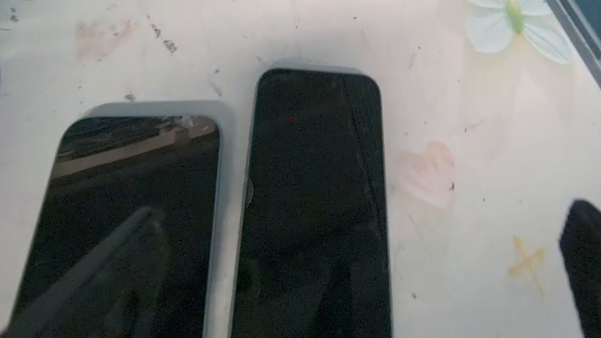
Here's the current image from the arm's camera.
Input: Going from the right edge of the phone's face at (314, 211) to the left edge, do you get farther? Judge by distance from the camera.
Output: No
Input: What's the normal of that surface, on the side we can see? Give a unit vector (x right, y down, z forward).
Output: (0.13, -0.20, -0.97)
